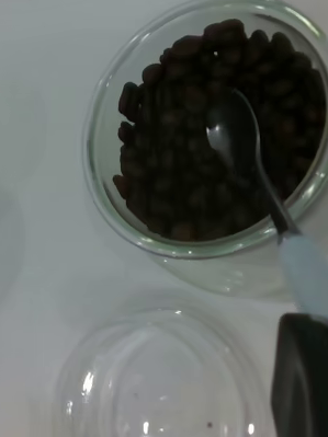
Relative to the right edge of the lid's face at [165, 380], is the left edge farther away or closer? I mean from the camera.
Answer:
farther away
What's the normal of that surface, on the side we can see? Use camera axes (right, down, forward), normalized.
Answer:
[-0.42, -0.22, -0.88]
